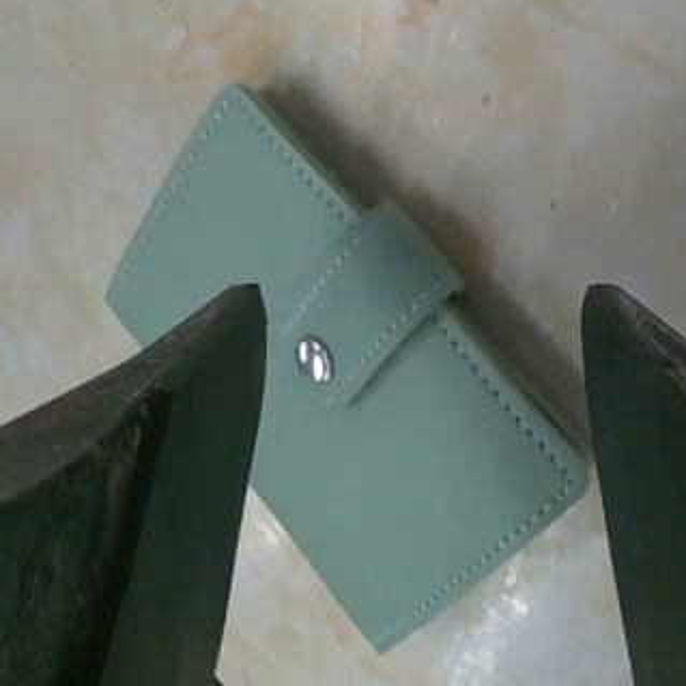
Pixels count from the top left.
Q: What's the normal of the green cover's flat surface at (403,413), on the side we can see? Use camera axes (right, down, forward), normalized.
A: x=-0.62, y=0.33, z=-0.71
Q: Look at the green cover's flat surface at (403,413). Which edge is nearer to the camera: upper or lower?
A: Upper
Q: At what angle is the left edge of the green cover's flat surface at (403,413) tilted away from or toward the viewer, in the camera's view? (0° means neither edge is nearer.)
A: 38° away
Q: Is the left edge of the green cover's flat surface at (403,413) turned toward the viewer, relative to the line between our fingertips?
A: No
